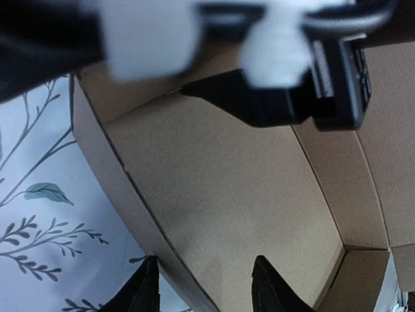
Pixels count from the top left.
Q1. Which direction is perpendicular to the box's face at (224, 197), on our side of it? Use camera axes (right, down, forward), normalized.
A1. [0.52, -0.24, -0.82]

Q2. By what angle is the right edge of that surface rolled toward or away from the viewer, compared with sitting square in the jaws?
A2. Away by 31°.

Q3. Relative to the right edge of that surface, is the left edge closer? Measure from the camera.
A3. Yep.

